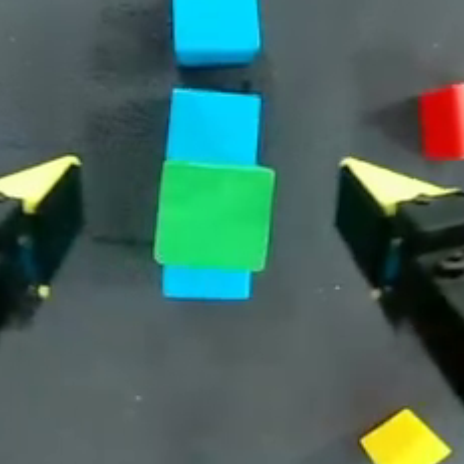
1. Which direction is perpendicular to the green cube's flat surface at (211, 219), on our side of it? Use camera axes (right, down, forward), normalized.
(0.07, 0.23, -0.97)
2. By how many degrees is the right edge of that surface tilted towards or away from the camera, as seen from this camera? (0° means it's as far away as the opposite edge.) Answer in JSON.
{"direction": "away", "degrees": 1}
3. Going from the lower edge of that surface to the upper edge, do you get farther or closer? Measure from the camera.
Closer
